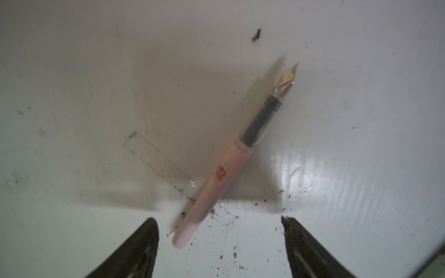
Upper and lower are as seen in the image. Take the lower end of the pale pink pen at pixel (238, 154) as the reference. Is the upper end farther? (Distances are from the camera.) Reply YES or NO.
NO
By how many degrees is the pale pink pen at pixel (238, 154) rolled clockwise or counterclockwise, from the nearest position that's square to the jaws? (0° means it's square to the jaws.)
33° clockwise
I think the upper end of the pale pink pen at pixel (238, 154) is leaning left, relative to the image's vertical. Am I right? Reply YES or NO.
NO
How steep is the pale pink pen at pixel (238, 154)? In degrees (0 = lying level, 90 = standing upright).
3°
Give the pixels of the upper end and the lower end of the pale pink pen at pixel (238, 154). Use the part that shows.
(299, 64) and (175, 247)
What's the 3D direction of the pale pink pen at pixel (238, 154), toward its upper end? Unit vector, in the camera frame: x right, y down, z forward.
x=0.54, y=-0.80, z=-0.24
